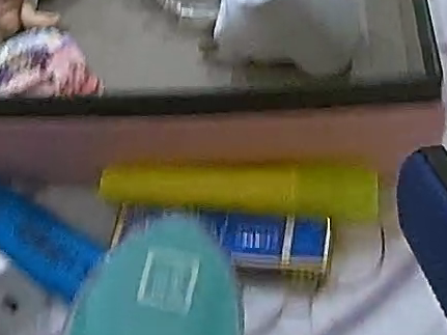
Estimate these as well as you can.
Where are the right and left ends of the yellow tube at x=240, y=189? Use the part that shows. x=379, y=192 and x=100, y=179
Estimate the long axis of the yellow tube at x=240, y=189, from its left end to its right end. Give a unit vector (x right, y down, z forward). x=0.98, y=0.05, z=-0.21
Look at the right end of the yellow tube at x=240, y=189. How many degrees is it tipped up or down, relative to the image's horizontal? 2° down
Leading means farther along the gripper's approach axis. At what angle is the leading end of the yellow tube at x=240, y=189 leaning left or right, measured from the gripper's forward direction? 74° left
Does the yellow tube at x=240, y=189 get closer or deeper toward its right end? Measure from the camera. closer
